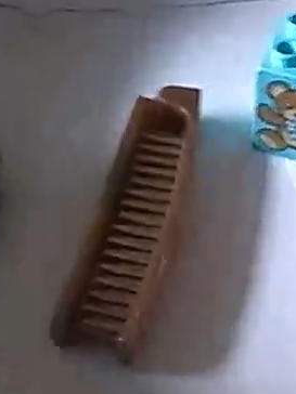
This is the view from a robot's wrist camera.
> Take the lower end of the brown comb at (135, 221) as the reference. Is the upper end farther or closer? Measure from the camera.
farther
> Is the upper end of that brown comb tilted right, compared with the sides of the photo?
yes
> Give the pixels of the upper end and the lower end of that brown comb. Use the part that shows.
(177, 84) and (92, 356)
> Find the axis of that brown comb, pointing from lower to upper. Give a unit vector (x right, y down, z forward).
[0.23, -0.78, 0.58]
